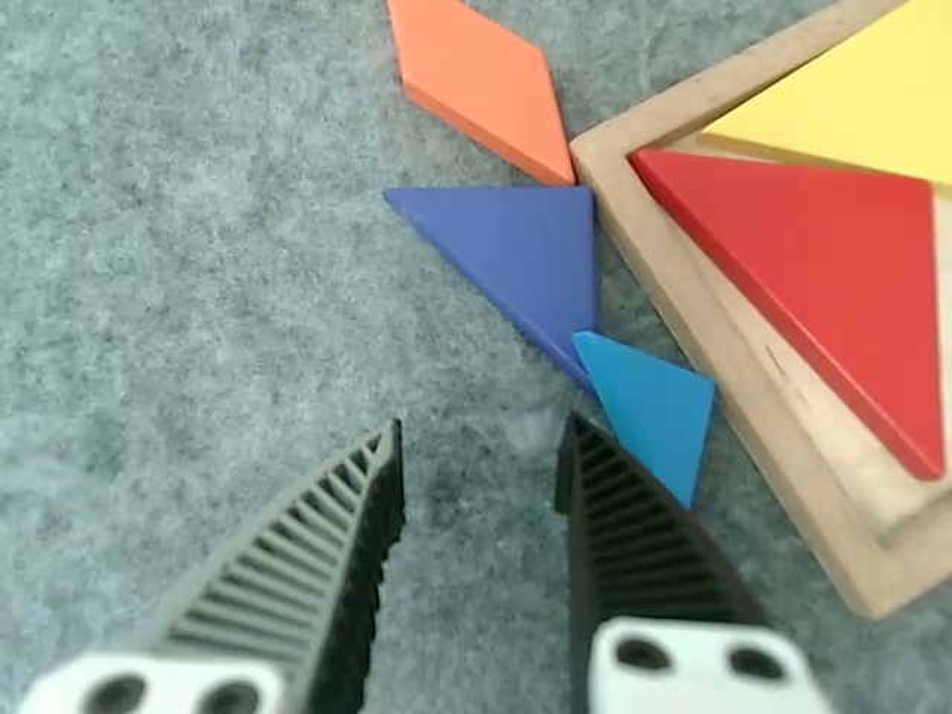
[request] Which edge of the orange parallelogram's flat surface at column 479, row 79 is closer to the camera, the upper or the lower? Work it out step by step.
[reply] Normal (right, down, forward): (0.03, -0.23, -0.97)
Result: lower
